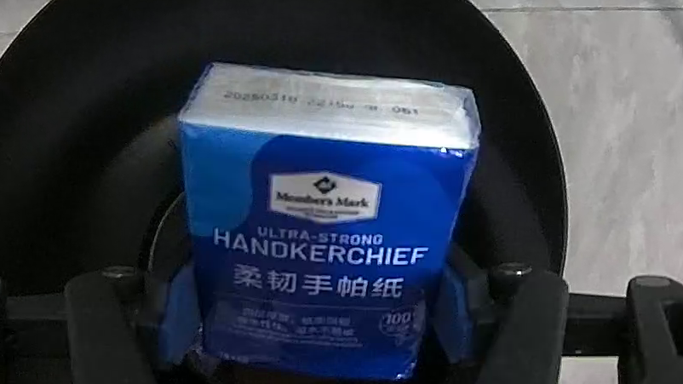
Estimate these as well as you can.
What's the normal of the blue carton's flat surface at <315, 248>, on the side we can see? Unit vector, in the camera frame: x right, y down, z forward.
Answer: x=-0.04, y=0.56, z=-0.83
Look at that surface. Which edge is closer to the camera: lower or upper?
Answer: The upper edge
